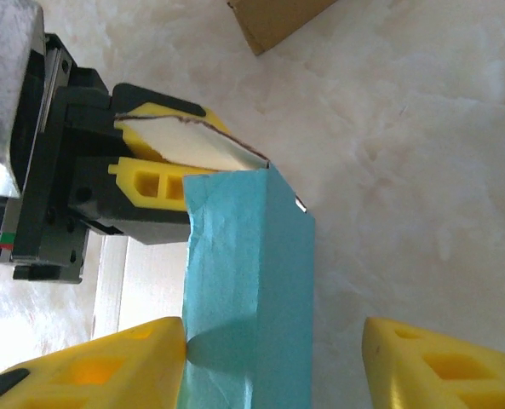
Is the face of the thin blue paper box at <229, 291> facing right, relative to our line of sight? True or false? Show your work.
Normal (right, down, forward): (-0.37, -0.24, -0.90)
Result: false
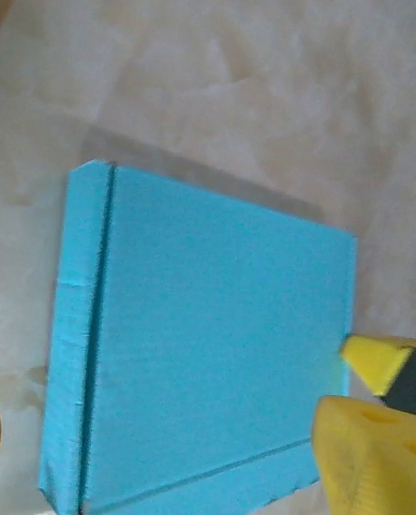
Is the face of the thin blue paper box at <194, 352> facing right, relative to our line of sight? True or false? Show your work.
Normal (right, down, forward): (0.73, 0.03, -0.68)
Result: true
